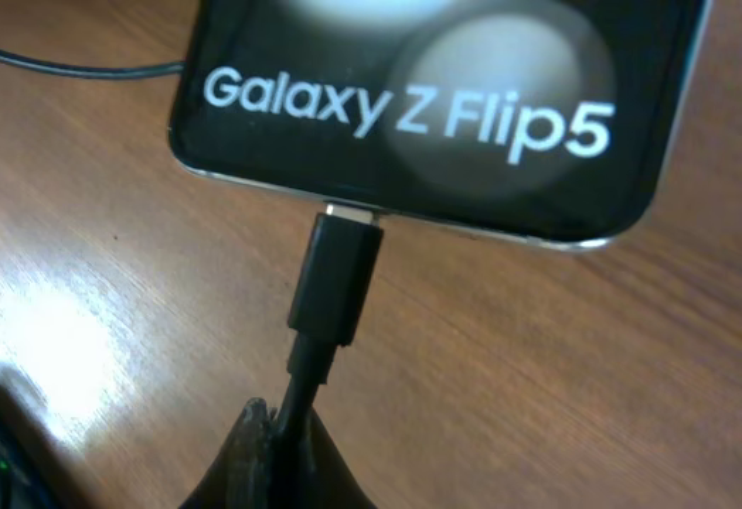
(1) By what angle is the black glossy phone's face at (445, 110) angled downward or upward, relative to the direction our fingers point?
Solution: Up by 30°.
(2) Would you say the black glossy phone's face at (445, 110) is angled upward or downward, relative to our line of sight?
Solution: Up.
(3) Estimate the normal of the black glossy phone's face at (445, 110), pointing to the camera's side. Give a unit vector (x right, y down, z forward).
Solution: x=-0.16, y=-0.09, z=-0.98
